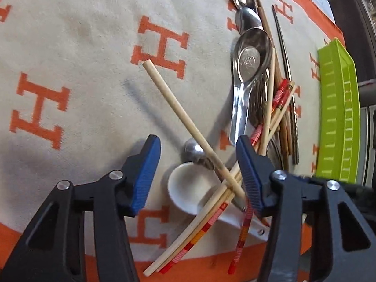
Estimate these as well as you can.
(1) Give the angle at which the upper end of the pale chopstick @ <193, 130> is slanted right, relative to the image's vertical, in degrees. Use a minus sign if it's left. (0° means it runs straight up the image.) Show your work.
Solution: Ends: upper <146, 60>; lower <244, 197>
Result: -36
